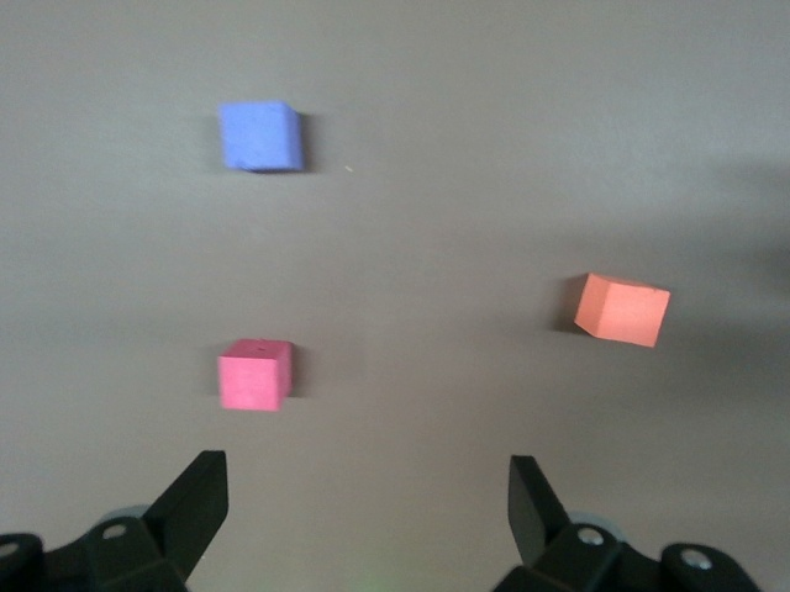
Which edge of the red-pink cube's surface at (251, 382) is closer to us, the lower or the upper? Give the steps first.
Normal (right, down, forward): (-0.04, 0.23, -0.97)
Result: The upper edge.
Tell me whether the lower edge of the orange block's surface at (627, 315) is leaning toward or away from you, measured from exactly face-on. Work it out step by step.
Normal (right, down, forward): (-0.01, 0.21, -0.98)
Result: Away from me.
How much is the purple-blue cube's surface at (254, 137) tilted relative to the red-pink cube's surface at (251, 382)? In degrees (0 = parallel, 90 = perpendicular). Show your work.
Normal (right, down, forward): (-0.01, 0.21, -0.98)
Other normal: (-0.04, 0.23, -0.97)
Result: 2 deg.
